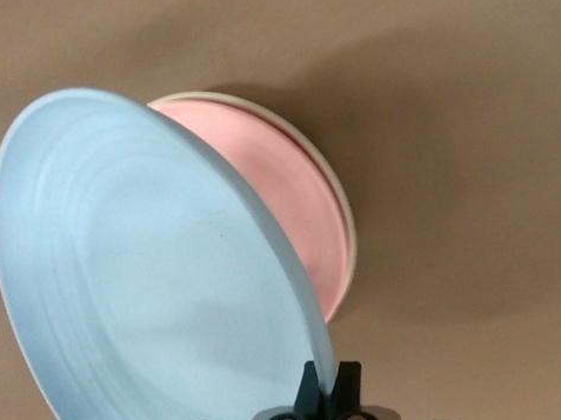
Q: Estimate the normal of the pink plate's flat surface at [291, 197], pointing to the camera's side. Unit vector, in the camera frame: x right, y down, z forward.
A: [-0.41, 0.34, -0.85]
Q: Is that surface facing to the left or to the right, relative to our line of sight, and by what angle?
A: 24° to the left
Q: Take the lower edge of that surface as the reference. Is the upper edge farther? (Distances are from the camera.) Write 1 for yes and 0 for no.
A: 0
